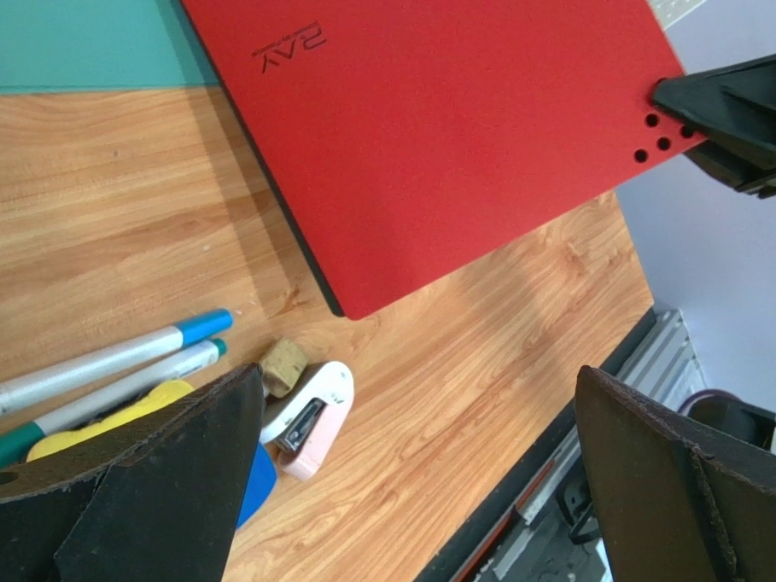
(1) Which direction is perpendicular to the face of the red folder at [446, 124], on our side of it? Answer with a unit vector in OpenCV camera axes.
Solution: [-0.10, -0.01, -0.99]
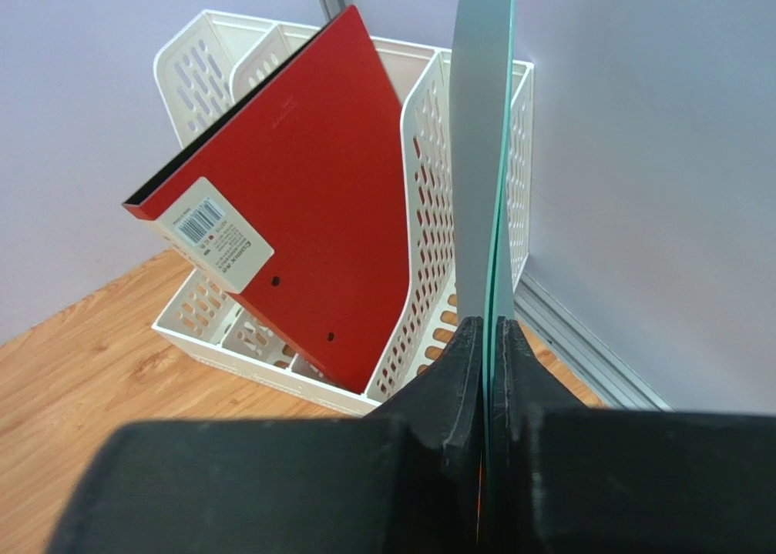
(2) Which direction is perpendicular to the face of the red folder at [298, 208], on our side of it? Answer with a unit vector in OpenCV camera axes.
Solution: [0.75, 0.20, -0.63]
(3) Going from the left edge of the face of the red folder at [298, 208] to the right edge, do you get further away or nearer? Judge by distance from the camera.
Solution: Further away.
